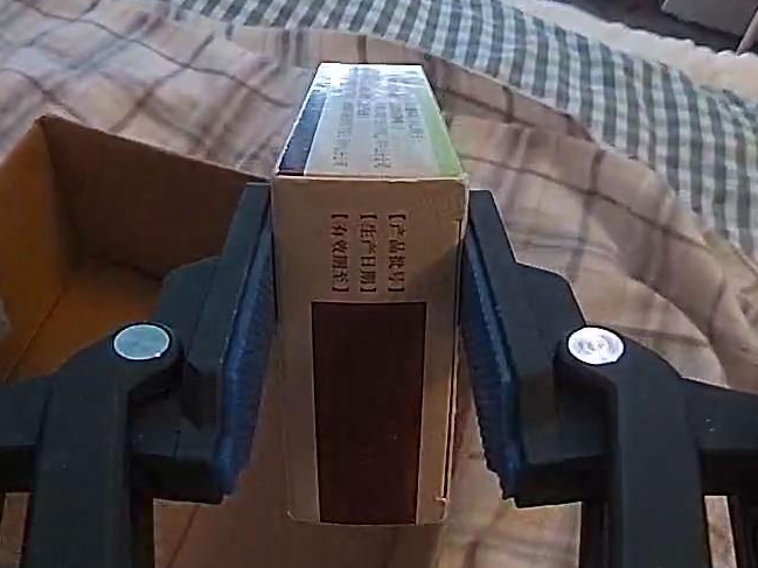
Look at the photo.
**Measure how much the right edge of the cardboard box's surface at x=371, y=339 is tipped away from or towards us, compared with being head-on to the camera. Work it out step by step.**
Normal (right, down, forward): [0.02, 0.40, -0.92]
Result: 1 degree away

